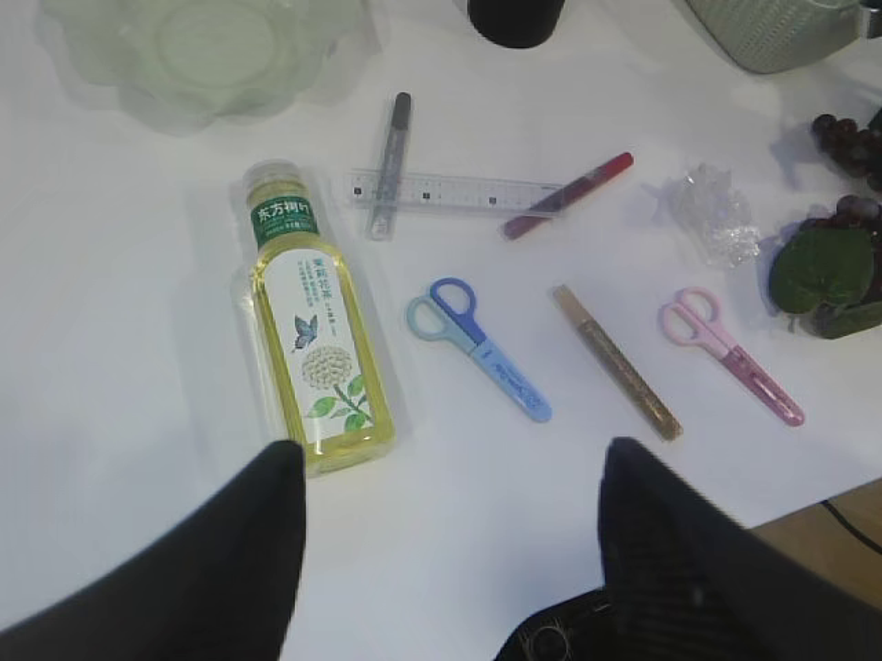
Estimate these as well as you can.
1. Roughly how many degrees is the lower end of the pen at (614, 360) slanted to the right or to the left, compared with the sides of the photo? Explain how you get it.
Ends: lower (675, 438); upper (556, 288)
Result: Right by 39 degrees.
